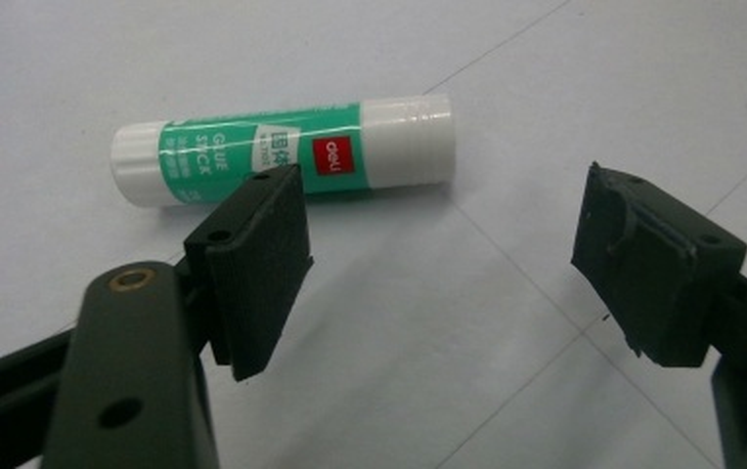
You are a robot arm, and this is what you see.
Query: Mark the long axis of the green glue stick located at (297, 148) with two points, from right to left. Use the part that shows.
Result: (454, 134) and (111, 165)
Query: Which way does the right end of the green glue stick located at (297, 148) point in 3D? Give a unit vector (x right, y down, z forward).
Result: x=0.99, y=-0.08, z=-0.10
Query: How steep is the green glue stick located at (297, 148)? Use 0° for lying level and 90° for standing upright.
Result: 1 degree
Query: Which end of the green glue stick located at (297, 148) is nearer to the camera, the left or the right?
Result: The right end
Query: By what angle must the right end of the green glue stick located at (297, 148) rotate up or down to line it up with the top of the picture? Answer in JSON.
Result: {"turn": "down", "degrees": 5}
